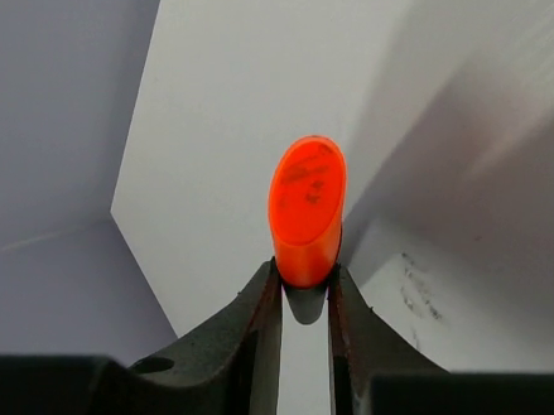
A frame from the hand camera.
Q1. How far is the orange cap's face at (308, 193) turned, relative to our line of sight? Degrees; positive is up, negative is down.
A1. 6

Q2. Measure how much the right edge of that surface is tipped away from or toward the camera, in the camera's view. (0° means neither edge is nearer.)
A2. away from the camera by 4°

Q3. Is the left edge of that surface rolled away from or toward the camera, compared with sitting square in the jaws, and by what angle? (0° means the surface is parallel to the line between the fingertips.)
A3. toward the camera by 6°

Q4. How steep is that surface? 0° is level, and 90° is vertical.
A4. 59°

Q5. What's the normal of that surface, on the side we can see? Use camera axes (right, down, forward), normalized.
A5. [0.00, -0.08, -1.00]

